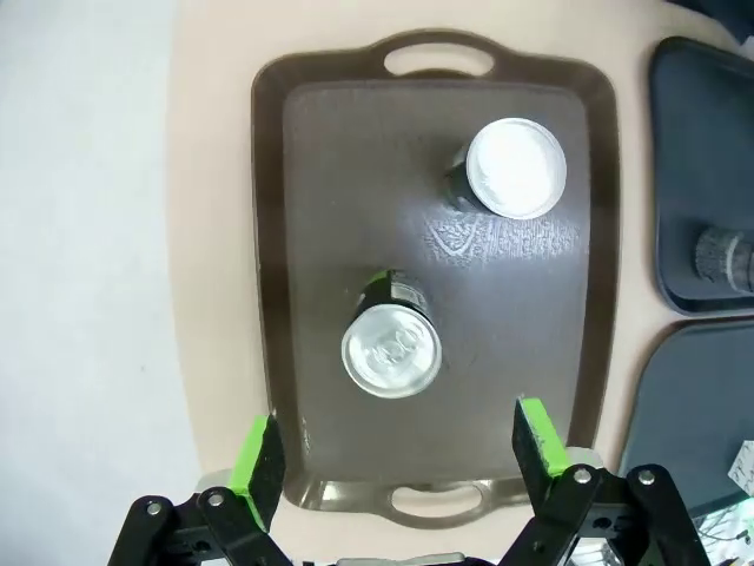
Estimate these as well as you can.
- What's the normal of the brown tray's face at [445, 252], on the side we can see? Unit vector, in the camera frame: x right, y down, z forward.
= x=-0.03, y=0.19, z=-0.98
